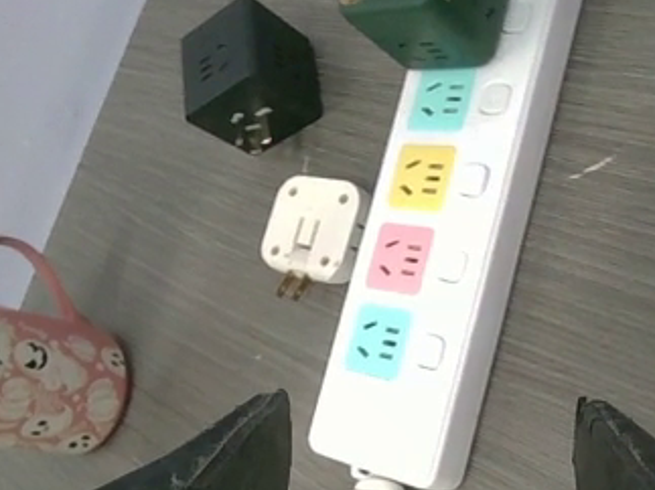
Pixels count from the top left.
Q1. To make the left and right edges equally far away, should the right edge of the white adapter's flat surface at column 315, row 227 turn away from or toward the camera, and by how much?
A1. Turn it away from the camera by 43 deg.

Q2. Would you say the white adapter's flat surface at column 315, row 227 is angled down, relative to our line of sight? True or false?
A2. False.

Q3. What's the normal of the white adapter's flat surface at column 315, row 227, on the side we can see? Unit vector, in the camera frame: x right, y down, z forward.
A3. [-0.64, -0.27, -0.72]

